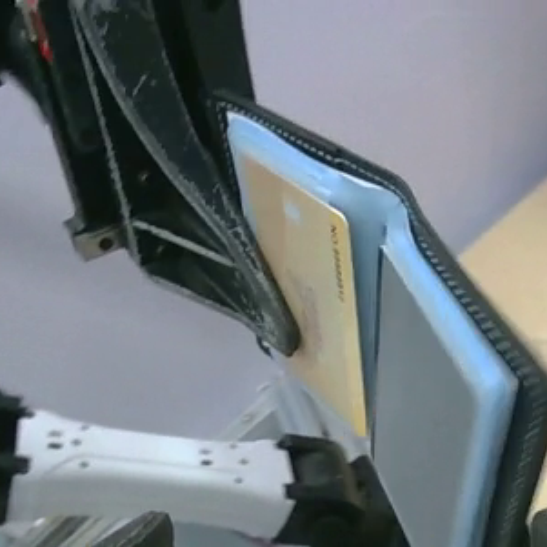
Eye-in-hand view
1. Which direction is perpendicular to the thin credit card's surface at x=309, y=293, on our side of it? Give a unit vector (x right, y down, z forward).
[-0.86, 0.38, -0.35]
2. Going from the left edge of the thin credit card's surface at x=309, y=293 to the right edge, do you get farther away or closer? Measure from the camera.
closer
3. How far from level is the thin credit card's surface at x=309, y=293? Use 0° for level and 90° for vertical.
59 degrees
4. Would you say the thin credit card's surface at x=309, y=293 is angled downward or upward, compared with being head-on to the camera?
down
